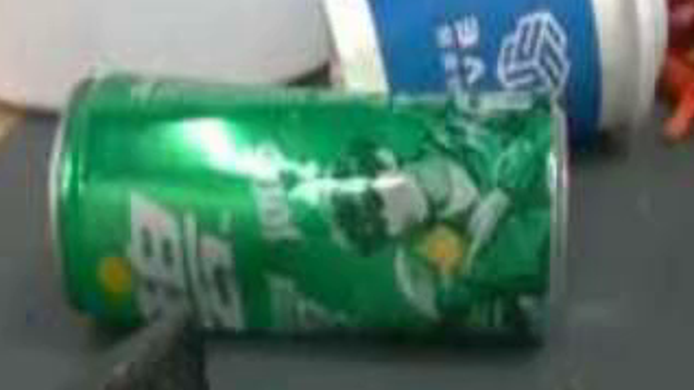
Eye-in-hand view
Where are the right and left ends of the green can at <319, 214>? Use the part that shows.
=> <566, 224> and <50, 203>
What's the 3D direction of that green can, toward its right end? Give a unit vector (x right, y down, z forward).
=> [0.99, 0.03, -0.14]
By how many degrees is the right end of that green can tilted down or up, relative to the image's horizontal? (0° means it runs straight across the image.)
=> Down by 2°.
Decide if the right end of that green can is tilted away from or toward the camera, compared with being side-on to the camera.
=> Toward the camera.
